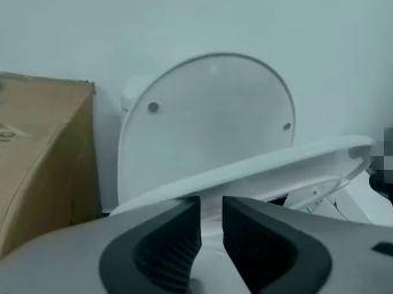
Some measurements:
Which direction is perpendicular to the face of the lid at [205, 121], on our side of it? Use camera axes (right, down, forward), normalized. (0.26, 0.51, -0.82)
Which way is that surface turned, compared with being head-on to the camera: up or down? Down.
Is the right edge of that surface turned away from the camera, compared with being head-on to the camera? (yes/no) Yes.
